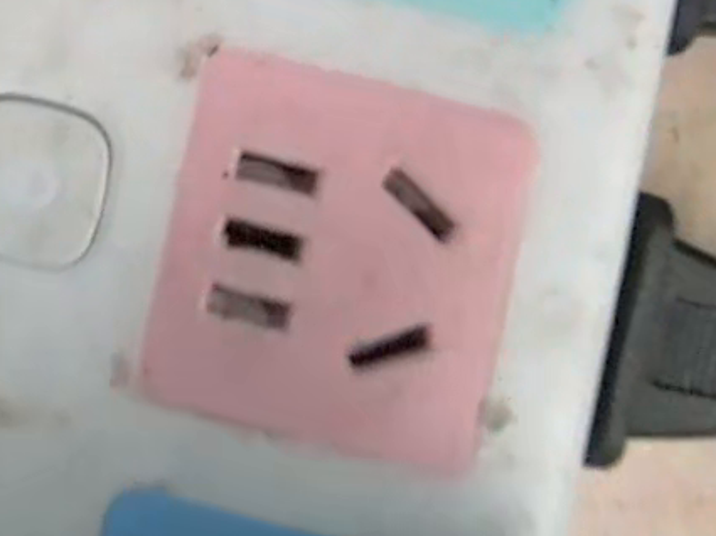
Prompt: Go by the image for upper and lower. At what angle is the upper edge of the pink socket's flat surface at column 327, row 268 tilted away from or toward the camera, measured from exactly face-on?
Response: toward the camera by 8°

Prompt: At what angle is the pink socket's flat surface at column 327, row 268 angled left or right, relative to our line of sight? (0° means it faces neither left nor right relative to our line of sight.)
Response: right by 9°

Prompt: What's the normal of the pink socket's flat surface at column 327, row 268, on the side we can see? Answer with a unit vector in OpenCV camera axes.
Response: [0.18, 0.14, -0.97]

